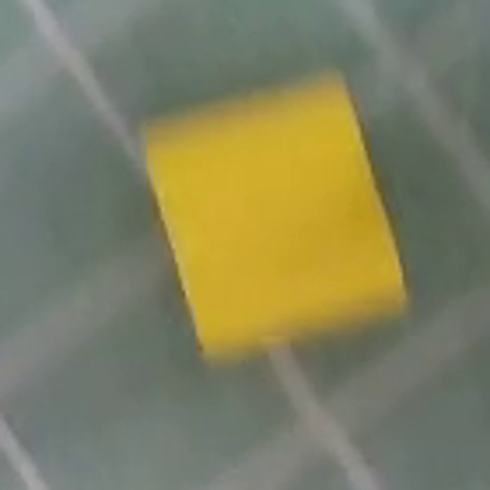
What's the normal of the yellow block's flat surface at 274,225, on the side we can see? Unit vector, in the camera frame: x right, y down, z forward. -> [-0.03, -0.04, -1.00]
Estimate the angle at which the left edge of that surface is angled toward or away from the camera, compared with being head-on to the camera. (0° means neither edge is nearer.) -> 1 degree away
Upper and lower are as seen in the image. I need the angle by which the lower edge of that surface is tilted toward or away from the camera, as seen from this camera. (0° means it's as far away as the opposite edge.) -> 3 degrees toward
